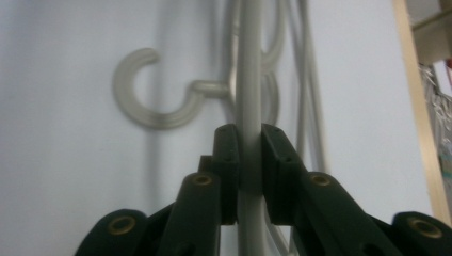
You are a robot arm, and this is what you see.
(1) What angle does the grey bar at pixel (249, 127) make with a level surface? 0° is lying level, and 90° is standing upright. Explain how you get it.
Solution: Ends: lower (252, 255); upper (246, 0)
Axis, upper to lower (right, down, forward): [0.01, 0.99, -0.14]
Up: [0.43, -0.20, -0.88]
Result: 4°
